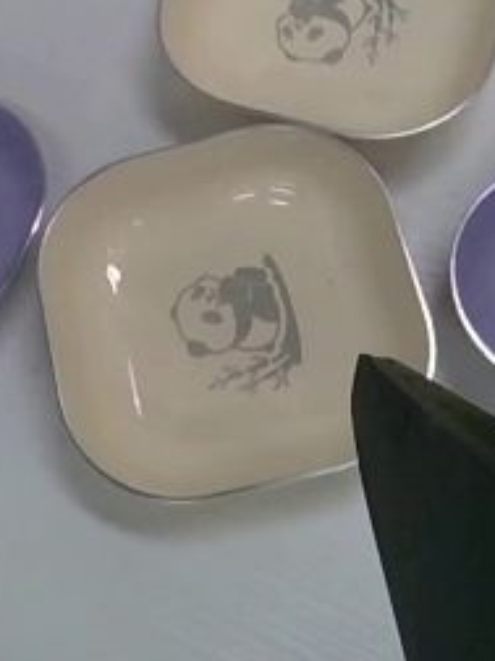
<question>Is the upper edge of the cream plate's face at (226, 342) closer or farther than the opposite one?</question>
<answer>farther</answer>
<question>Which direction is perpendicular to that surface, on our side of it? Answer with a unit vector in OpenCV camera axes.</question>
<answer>[-0.05, -0.30, -0.95]</answer>
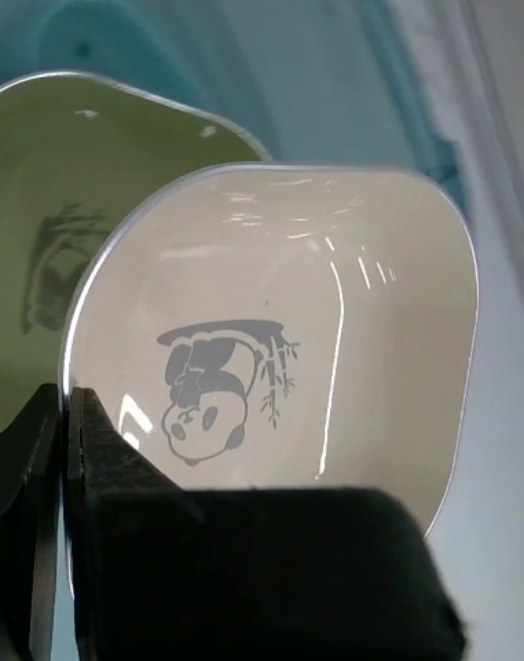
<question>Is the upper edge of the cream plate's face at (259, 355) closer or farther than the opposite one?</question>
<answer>closer</answer>
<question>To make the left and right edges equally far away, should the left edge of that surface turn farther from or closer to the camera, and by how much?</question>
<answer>turn it 33 degrees farther from the camera</answer>
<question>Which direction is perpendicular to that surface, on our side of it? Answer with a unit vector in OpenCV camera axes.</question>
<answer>[0.53, 0.21, -0.82]</answer>
